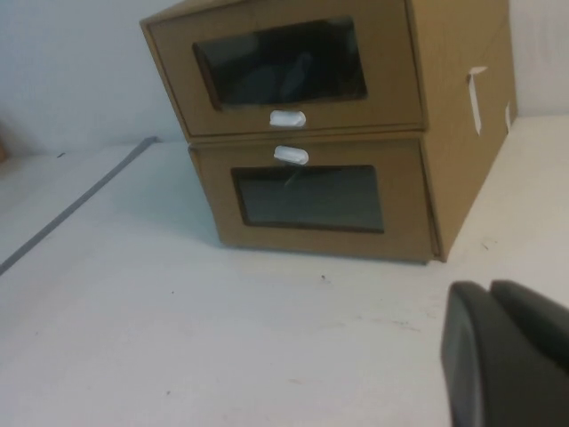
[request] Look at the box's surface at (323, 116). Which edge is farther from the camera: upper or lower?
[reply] the lower edge
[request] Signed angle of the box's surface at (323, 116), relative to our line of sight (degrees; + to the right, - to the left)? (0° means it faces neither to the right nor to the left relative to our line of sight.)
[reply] -29
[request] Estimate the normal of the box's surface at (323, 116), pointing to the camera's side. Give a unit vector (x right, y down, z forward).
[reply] [-0.49, 0.56, -0.67]
